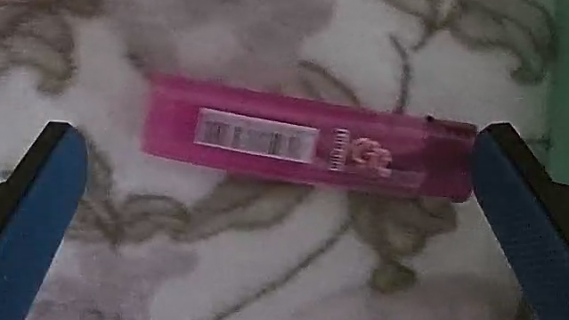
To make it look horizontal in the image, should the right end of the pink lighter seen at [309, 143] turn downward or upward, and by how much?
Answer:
turn it upward by 10 degrees
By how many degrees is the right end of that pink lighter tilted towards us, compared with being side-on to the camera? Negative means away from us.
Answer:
-10
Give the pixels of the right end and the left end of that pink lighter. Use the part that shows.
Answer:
[474, 167] and [145, 109]
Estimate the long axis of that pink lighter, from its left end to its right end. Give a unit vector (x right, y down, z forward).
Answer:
[0.98, 0.18, 0.11]
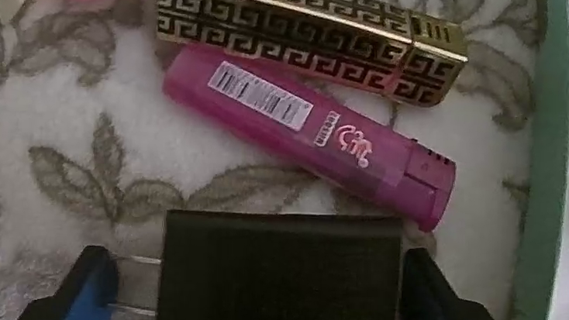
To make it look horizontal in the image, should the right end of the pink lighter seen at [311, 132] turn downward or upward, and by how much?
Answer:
turn it upward by 27 degrees
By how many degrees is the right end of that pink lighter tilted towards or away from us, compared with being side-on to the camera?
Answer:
towards us by 3 degrees
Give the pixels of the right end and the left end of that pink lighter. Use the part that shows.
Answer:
[449, 205] and [171, 61]
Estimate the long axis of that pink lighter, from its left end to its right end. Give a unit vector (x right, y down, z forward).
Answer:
[0.88, 0.47, -0.08]
